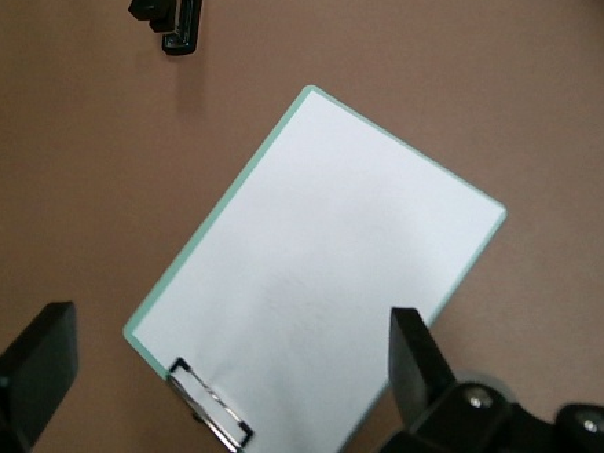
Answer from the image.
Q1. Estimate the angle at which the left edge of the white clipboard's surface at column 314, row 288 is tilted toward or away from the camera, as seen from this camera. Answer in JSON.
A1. {"direction": "away", "degrees": 12}

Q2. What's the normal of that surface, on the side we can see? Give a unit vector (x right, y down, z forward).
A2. (-0.24, -0.14, -0.96)

